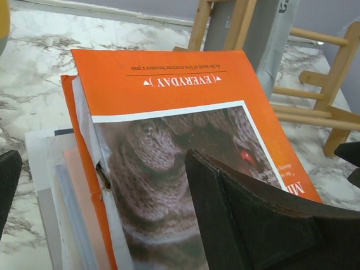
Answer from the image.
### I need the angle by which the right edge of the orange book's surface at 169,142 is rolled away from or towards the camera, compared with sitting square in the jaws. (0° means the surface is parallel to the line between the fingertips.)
Away by 24 deg.

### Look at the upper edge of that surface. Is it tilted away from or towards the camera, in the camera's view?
Away.

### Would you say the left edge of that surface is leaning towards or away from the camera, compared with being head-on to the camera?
Towards.

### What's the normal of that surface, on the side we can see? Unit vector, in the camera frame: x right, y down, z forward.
(0.59, -0.36, -0.73)

